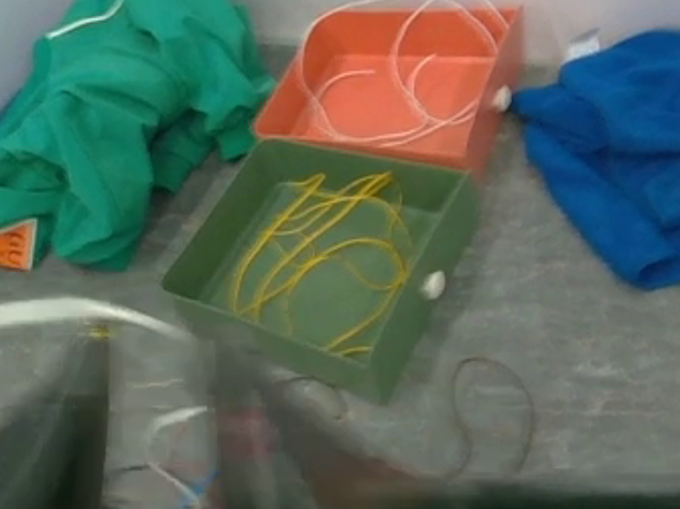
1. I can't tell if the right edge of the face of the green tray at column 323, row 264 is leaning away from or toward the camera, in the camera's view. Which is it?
toward the camera
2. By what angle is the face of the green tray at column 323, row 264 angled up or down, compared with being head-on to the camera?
37 degrees up
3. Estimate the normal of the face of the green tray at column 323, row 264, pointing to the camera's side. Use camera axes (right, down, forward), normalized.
x=-0.21, y=-0.60, z=-0.77
